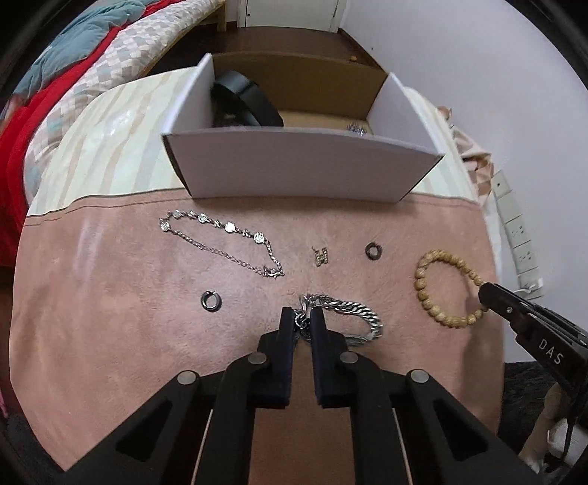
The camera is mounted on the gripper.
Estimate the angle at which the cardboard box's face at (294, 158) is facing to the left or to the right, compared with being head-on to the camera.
to the right by 5 deg
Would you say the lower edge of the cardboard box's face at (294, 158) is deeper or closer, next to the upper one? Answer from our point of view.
deeper
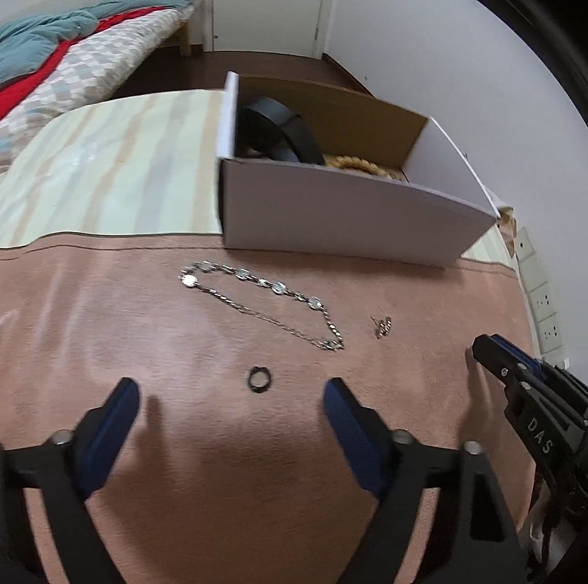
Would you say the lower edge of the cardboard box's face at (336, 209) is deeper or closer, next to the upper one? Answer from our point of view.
deeper
